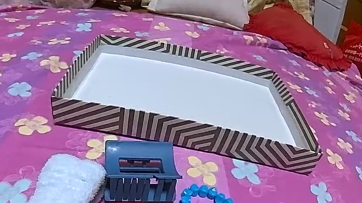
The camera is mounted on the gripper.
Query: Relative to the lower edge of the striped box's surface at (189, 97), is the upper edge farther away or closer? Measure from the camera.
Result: Farther away.
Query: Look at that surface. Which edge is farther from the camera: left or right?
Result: The right edge.
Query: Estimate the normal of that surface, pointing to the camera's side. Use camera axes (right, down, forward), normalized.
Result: (0.21, -0.82, -0.53)
